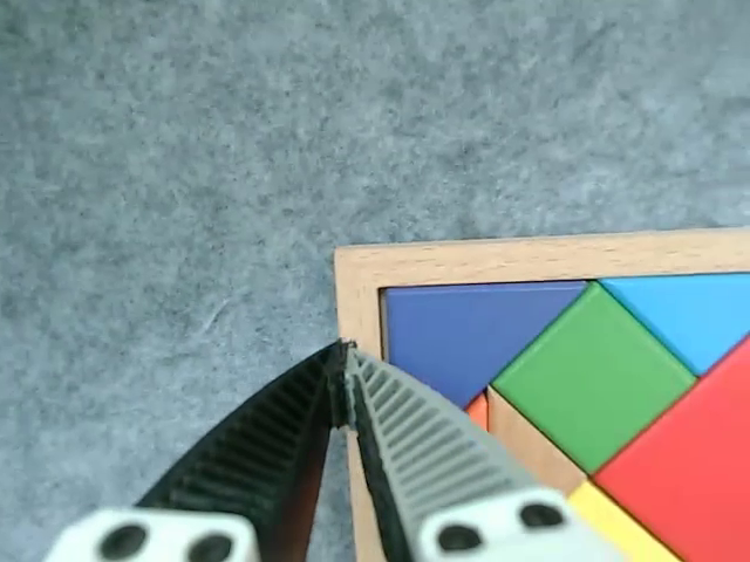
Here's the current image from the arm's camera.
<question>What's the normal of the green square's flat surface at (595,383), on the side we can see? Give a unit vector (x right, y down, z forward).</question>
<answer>(-0.06, 0.15, -0.99)</answer>
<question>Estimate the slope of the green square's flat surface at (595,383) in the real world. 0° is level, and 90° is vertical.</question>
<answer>1 deg.</answer>
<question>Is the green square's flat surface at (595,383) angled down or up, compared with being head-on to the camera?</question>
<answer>Down.</answer>
